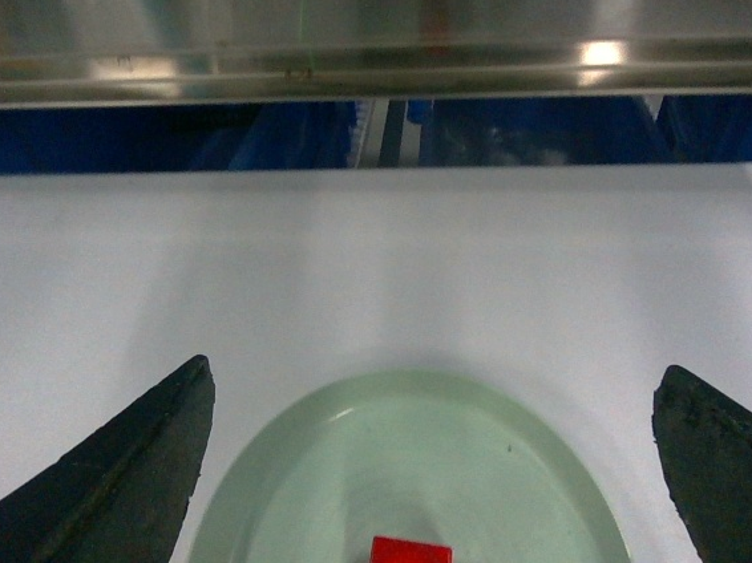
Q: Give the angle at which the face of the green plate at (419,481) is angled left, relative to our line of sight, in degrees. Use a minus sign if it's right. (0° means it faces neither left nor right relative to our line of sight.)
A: 1
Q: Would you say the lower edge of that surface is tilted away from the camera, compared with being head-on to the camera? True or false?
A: False.
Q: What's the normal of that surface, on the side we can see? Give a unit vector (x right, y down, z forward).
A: (-0.09, -0.55, -0.83)
